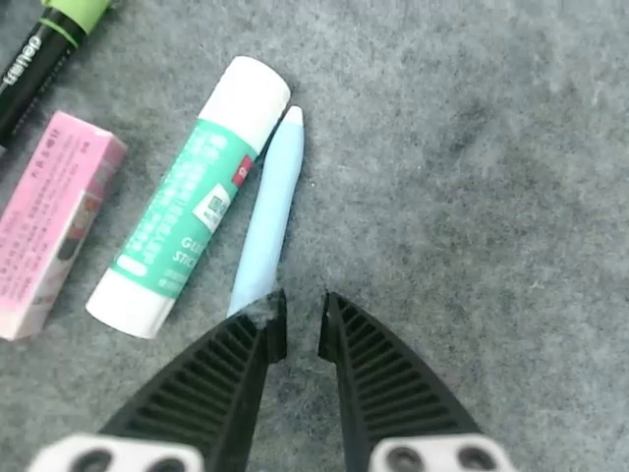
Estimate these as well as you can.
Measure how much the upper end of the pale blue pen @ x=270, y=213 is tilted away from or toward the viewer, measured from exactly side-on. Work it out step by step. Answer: Ends: upper x=297, y=106; lower x=243, y=319
Axis, lower to upper (right, down, forward): x=0.23, y=-0.97, z=0.09
Result: Away from the viewer by 7 degrees.
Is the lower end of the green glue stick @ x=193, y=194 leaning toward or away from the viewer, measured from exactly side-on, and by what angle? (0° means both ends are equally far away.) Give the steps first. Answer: Ends: lower x=117, y=329; upper x=267, y=66
Axis, upper to lower (right, down, forward): x=-0.45, y=0.88, z=-0.14
Result: Toward the viewer by 6 degrees.
